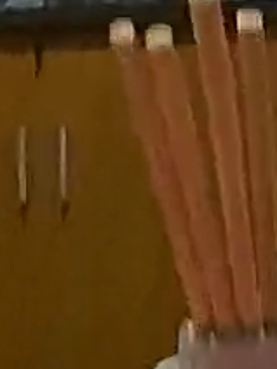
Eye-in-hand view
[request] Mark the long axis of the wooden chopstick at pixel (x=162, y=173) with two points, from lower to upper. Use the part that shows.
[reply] (x=203, y=327) and (x=117, y=19)
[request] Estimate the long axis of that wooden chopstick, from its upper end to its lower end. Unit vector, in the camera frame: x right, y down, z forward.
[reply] x=0.22, y=0.72, z=0.66
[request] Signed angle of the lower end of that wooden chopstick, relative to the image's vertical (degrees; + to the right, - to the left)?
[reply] 16
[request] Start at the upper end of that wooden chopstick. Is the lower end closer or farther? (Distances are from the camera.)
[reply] farther
